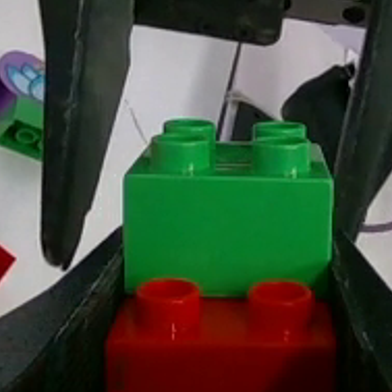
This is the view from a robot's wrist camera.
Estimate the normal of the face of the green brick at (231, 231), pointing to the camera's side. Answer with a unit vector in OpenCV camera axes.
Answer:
x=-0.07, y=0.14, z=-0.99
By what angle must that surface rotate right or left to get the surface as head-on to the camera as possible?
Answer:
turn it right by 2 degrees
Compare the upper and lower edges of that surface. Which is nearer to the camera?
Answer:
the upper edge
